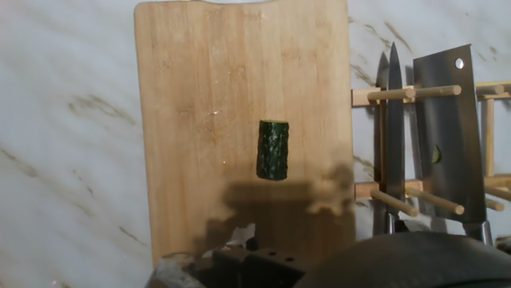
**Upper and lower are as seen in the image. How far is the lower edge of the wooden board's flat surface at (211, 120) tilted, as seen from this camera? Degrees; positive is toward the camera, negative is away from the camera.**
0

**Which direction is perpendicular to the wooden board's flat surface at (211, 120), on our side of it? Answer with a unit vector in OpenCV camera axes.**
x=0.07, y=0.07, z=-1.00

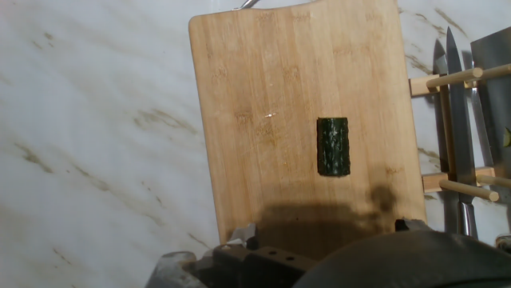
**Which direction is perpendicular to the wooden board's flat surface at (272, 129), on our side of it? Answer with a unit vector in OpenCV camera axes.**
x=-0.03, y=0.02, z=-1.00

